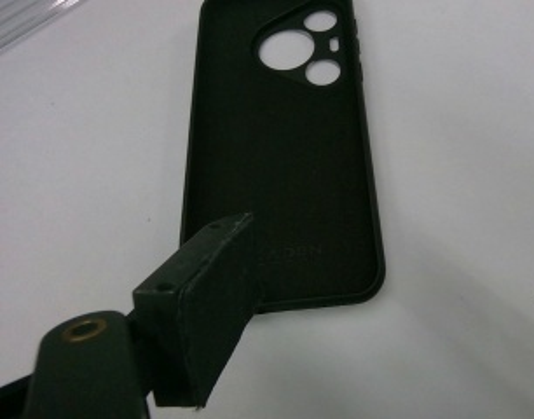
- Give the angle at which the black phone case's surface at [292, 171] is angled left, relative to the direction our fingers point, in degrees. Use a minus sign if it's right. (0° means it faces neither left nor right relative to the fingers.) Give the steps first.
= Normal (right, down, forward): x=-0.26, y=-0.40, z=-0.88
Fingers: x=0.24, y=-0.31, z=0.92
Result: 2
